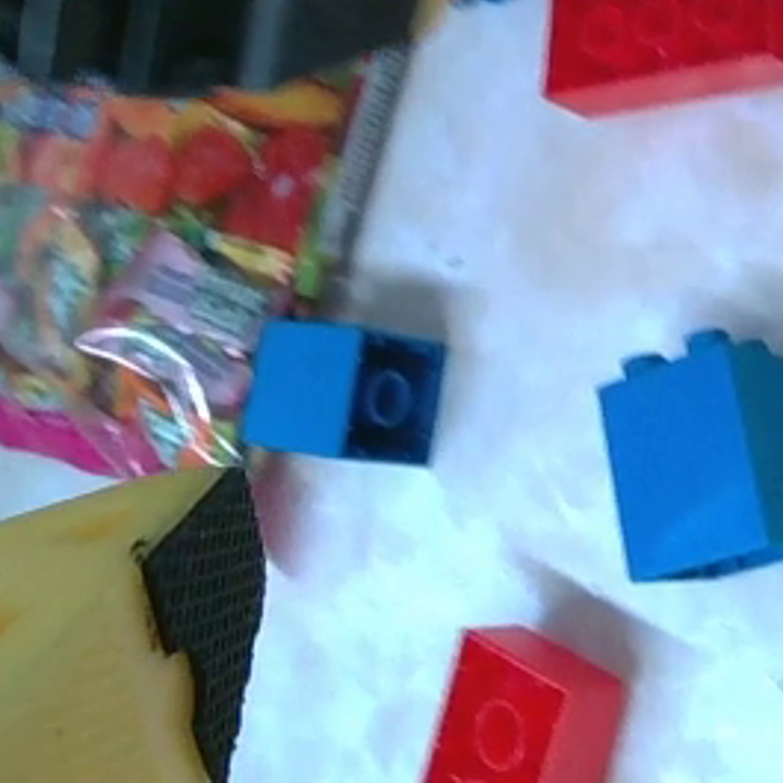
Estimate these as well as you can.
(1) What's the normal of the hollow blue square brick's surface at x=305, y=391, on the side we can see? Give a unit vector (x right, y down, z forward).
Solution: [-0.70, -0.10, -0.70]
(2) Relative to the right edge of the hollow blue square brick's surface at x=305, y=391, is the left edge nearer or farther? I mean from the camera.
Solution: farther
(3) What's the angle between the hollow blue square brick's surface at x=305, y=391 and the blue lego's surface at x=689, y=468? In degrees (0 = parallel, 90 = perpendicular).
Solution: 1 degree
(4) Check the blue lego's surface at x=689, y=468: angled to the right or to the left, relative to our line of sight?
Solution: left
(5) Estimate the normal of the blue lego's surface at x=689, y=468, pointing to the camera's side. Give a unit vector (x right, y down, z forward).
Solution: [-0.71, -0.12, -0.69]
